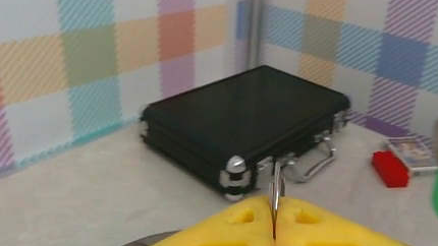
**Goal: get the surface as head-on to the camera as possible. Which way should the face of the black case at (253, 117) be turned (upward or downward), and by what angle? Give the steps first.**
Normal (right, down, forward): (0.04, -0.87, -0.49)
Result: Turn it down by 62°

